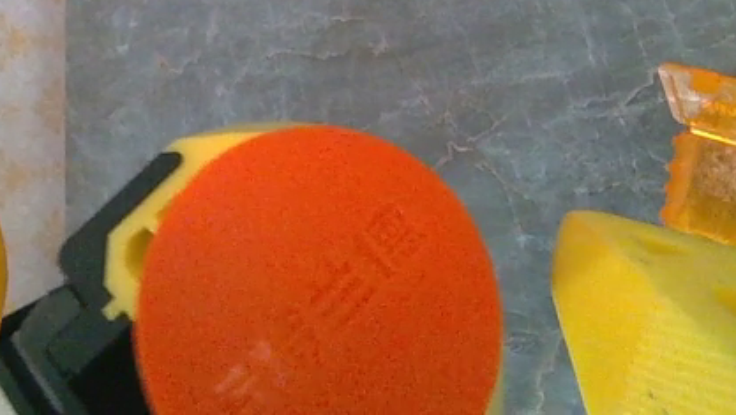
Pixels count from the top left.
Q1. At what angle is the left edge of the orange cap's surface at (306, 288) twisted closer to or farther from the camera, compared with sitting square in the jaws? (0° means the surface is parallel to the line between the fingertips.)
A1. 6 degrees farther from the camera

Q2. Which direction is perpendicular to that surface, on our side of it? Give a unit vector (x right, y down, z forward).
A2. [0.02, -0.06, -1.00]

